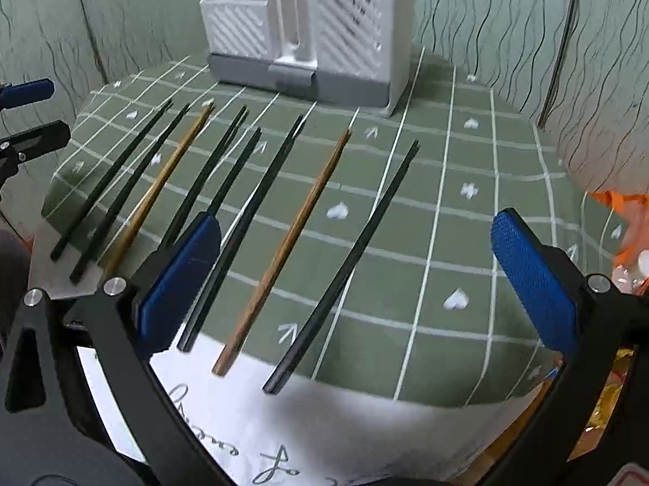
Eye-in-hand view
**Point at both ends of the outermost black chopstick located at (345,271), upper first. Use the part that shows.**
(416,141) and (268,394)

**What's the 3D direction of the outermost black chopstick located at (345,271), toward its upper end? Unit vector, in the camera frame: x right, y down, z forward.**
[0.49, -0.77, 0.42]

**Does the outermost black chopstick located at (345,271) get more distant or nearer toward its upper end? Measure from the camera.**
more distant

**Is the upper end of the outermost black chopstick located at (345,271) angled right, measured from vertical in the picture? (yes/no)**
yes

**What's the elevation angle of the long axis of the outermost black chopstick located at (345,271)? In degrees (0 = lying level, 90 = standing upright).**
1°

